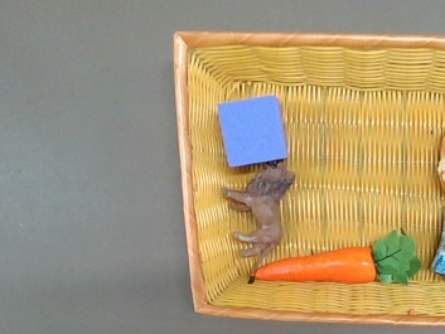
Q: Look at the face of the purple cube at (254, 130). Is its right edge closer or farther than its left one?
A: closer
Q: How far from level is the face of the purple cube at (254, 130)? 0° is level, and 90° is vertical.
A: 2°
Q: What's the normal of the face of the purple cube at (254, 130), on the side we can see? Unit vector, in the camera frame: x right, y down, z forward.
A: x=-0.21, y=-0.05, z=-0.98
